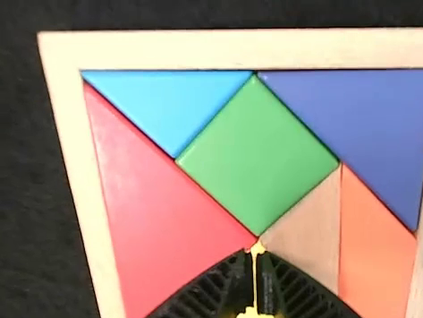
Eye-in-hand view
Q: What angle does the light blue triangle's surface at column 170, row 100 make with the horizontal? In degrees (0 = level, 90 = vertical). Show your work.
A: Normal (right, down, forward): (-0.22, 0.27, -0.94)
Up: (-0.20, 0.30, -0.93)
Result: 2°
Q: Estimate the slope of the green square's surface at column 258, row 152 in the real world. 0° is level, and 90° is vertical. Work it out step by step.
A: Normal (right, down, forward): (-0.22, 0.27, -0.94)
Up: (-0.20, 0.30, -0.93)
Result: 2°
